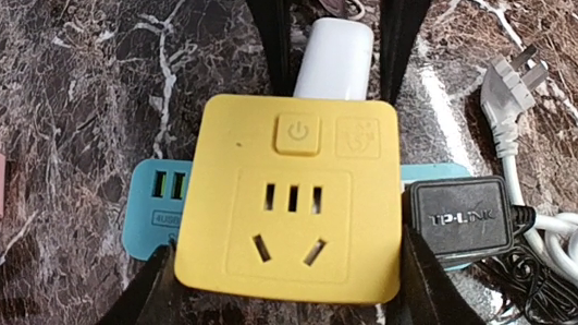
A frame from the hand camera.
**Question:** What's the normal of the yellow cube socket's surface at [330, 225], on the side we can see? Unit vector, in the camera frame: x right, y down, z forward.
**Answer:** [-0.02, -0.30, -0.95]

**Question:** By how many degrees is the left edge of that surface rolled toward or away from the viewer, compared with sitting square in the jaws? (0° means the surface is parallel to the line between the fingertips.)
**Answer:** Away by 4°.

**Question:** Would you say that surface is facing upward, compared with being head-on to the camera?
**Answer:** Yes.

